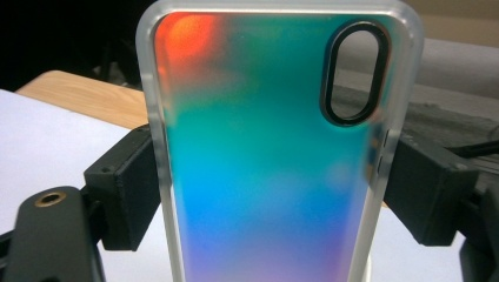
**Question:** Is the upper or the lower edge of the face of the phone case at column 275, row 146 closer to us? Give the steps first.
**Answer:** Normal (right, down, forward): (-0.01, 0.36, -0.93)
Result: the upper edge

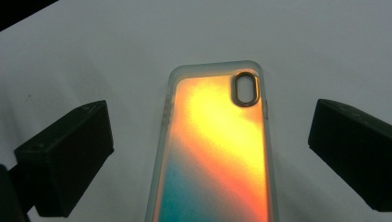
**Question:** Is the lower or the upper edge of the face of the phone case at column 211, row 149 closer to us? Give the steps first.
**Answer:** Normal (right, down, forward): (-0.17, -0.51, -0.84)
Result: the lower edge

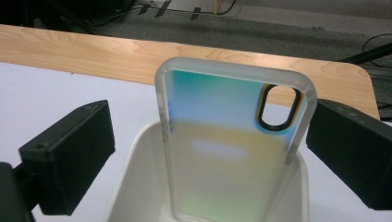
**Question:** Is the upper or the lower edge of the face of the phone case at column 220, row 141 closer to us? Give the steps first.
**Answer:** Normal (right, down, forward): (-0.19, 0.57, -0.80)
Result: the upper edge

